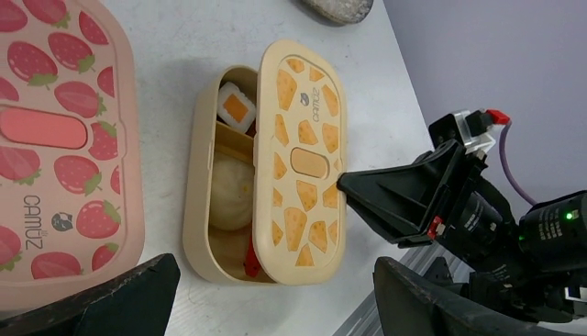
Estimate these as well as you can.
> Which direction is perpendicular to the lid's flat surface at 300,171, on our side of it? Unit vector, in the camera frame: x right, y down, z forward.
(0.71, -0.18, -0.69)
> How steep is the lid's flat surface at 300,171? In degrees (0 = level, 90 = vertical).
5 degrees
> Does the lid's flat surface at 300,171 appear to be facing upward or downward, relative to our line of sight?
upward
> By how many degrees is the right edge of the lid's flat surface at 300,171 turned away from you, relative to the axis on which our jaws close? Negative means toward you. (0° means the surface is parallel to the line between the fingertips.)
44
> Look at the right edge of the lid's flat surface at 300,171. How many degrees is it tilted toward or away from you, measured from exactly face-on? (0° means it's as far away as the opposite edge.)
away from me by 47 degrees
